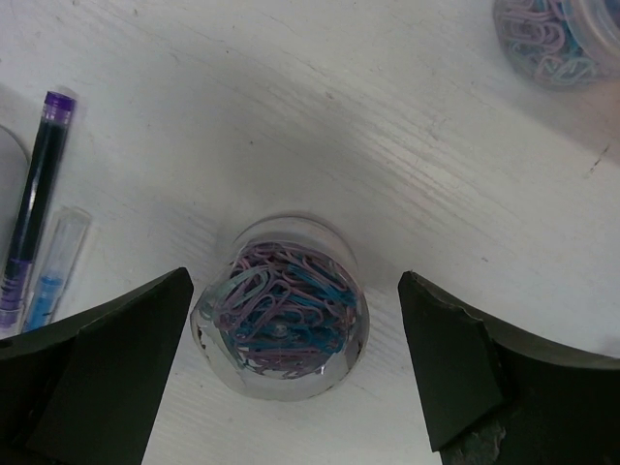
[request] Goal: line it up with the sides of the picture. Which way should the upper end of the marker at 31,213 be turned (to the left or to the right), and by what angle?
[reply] turn it 14° to the left
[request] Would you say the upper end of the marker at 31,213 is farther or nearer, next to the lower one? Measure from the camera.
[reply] nearer
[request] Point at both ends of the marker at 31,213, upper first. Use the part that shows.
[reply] 61,94 and 0,337
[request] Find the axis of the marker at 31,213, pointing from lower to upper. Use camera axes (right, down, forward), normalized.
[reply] (0.40, -0.89, -0.23)
